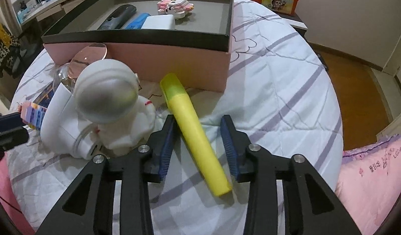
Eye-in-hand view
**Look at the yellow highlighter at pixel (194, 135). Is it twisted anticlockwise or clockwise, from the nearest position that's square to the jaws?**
anticlockwise

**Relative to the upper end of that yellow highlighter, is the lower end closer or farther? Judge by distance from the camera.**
closer

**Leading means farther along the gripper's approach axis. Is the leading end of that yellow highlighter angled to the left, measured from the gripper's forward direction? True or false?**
true

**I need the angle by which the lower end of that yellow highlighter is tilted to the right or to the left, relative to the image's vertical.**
25 degrees to the right

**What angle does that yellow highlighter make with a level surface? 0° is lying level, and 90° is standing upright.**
5 degrees

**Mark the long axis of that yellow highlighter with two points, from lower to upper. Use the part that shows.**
(223, 194) and (167, 74)

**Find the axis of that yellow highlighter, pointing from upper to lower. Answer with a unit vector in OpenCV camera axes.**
x=0.42, y=0.85, z=-0.32

